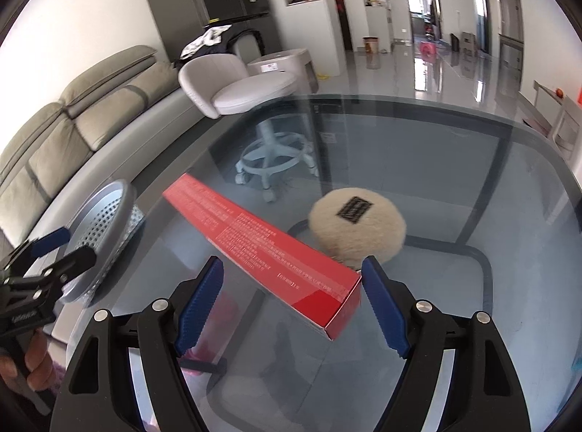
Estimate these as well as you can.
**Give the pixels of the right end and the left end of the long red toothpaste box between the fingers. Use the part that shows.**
(354, 313) and (174, 179)

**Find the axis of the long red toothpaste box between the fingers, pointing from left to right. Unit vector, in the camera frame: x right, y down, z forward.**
x=0.71, y=0.38, z=-0.59

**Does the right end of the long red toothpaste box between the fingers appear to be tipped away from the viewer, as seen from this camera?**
No.

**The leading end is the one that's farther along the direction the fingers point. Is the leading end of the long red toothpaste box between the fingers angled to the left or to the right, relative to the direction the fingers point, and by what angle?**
Left by 47 degrees.

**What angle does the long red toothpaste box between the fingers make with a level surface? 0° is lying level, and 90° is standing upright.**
1 degree.

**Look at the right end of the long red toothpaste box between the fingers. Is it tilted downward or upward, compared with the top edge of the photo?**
Down.

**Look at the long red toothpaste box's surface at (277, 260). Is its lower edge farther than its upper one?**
No.

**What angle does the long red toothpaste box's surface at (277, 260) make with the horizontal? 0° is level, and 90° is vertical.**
1 degree.

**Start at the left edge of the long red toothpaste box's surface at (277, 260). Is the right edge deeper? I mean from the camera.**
No.

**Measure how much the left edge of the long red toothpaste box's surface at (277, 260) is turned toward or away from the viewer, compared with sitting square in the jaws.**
Away by 13 degrees.

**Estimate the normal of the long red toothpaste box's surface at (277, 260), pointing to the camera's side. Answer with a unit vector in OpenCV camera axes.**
x=-0.23, y=-0.67, z=-0.71

